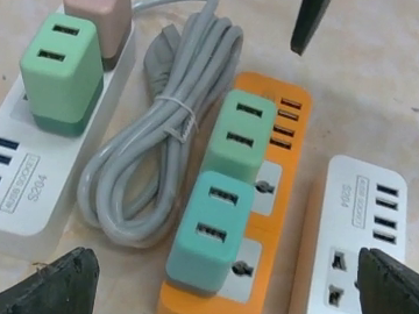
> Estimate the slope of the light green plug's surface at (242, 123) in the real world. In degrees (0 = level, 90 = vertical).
1 deg
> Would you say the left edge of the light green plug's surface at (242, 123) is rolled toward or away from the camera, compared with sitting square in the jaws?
toward the camera
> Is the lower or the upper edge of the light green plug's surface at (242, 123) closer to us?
the lower edge
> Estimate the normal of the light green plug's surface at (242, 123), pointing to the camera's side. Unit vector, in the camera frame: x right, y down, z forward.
[0.16, -0.53, -0.83]
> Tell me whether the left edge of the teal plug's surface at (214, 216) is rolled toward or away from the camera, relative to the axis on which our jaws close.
toward the camera
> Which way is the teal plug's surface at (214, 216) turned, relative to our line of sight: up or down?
up
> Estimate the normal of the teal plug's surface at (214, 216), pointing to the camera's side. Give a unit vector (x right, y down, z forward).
[0.20, -0.53, -0.82]
